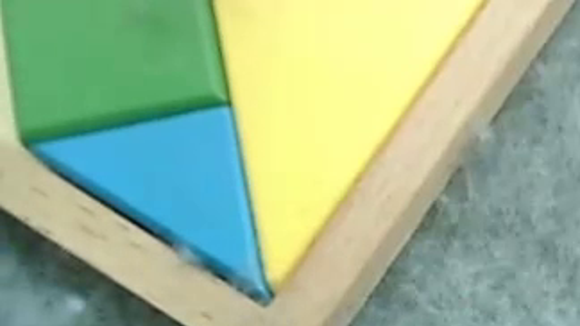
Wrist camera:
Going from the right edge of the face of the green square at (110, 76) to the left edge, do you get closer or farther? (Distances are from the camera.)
farther
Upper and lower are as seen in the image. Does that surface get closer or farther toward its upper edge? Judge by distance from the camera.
farther
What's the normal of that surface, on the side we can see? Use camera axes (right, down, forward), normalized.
x=-0.29, y=-0.42, z=-0.86
